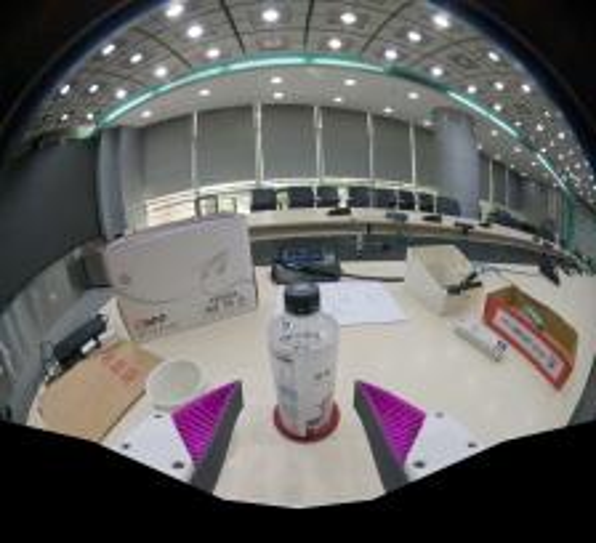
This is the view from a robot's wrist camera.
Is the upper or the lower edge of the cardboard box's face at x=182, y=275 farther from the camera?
lower
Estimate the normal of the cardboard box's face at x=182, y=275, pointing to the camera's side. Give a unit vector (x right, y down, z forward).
[0.46, 0.36, -0.81]
